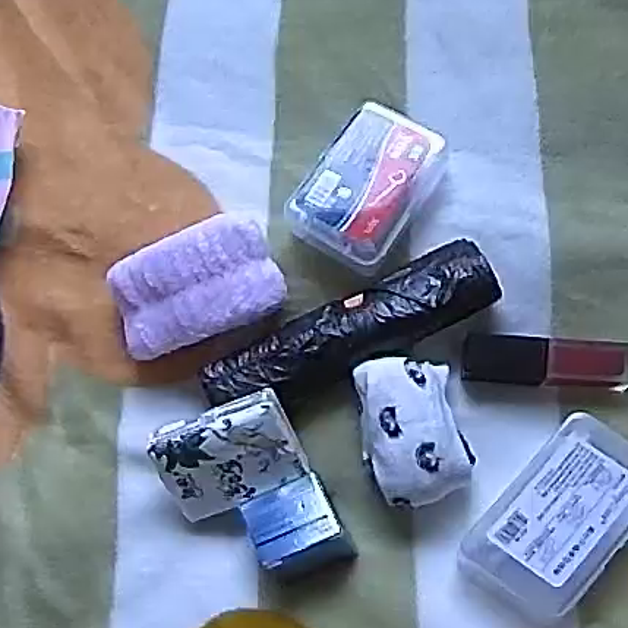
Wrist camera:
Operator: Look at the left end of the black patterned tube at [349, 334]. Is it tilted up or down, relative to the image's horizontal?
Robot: down
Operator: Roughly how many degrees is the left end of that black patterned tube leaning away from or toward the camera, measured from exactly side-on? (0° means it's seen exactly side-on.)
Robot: 0 degrees
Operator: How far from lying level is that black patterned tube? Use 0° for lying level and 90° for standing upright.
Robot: 0 degrees
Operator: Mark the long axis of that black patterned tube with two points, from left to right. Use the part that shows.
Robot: [202, 392] and [494, 270]
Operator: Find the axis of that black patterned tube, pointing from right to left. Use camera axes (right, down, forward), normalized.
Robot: (-0.92, 0.39, 0.03)
